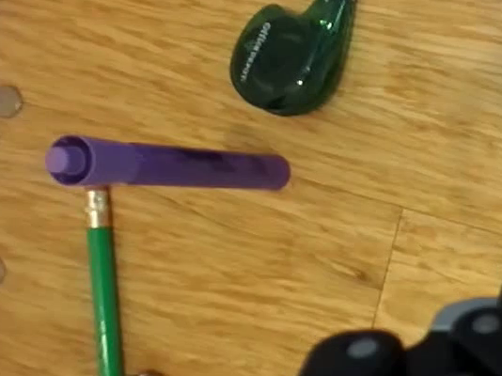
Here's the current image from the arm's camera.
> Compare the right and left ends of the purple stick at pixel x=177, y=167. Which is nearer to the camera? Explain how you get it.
Ends: left x=45, y=159; right x=290, y=174
Axis, right to left (right, down, forward): x=-0.60, y=-0.02, z=-0.80
Result: Left.
